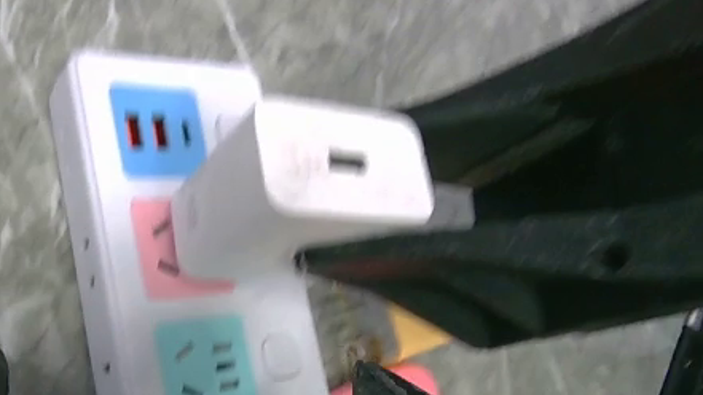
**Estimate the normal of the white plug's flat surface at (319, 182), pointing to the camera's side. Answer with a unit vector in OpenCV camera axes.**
(0.58, -0.39, -0.71)

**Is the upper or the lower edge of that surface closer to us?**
lower

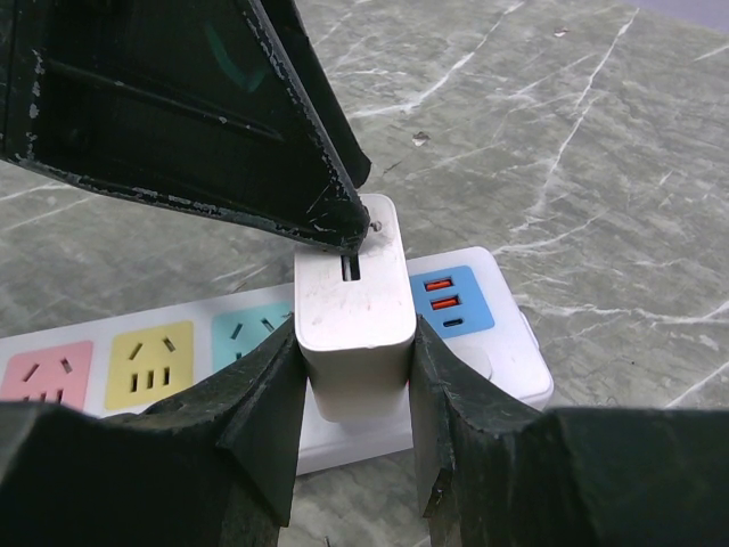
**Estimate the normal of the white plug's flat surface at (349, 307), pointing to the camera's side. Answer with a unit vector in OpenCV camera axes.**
(-0.03, -0.62, -0.79)

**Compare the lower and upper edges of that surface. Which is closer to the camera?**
lower

